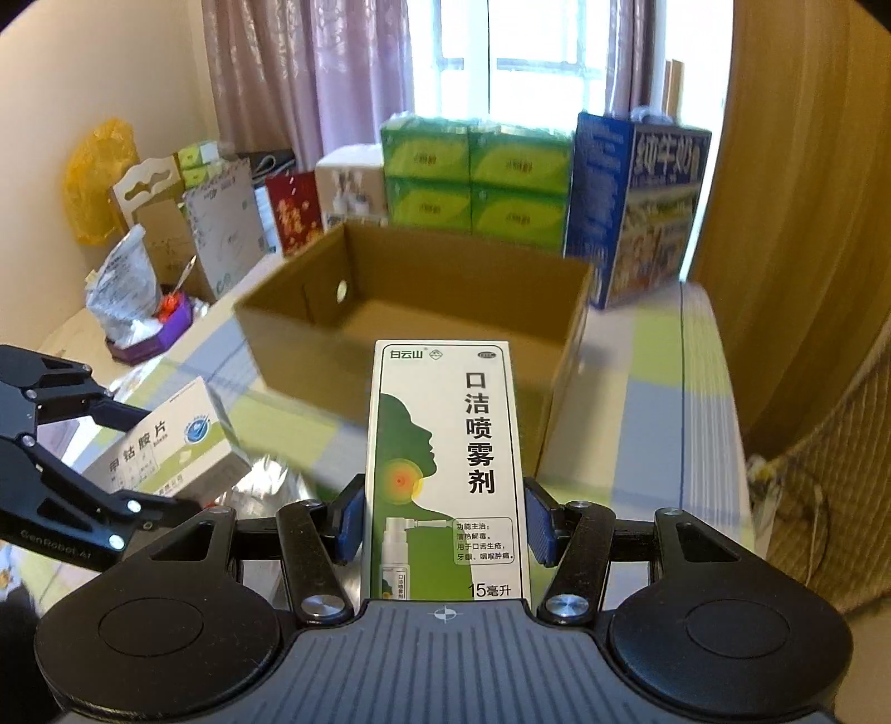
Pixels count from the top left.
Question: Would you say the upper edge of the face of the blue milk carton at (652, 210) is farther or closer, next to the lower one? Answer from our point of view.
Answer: closer

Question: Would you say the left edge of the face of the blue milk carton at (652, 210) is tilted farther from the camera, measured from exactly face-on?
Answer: nope

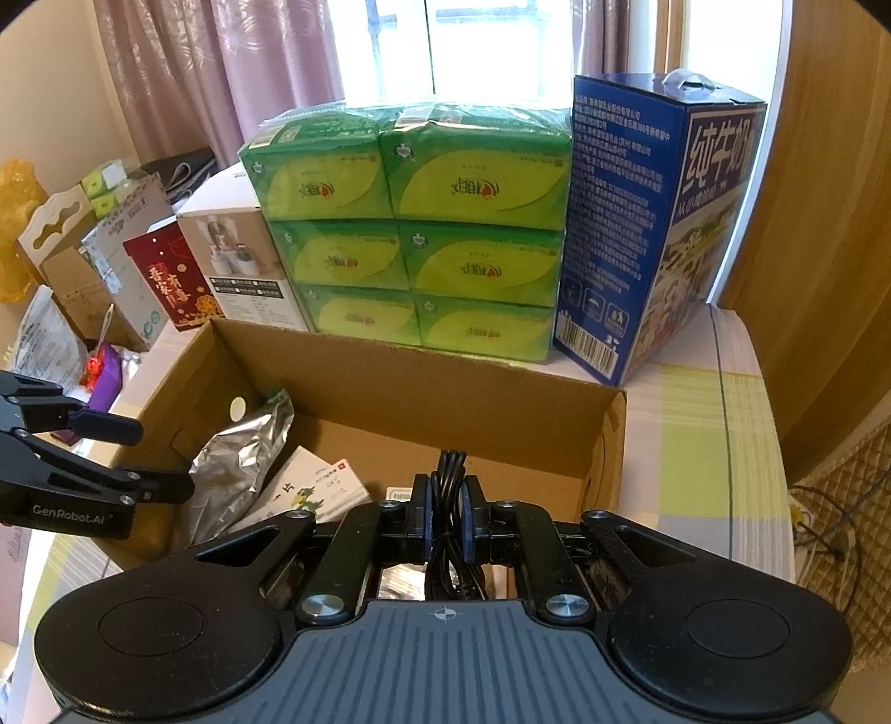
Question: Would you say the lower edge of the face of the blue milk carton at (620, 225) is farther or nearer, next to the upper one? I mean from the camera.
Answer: farther

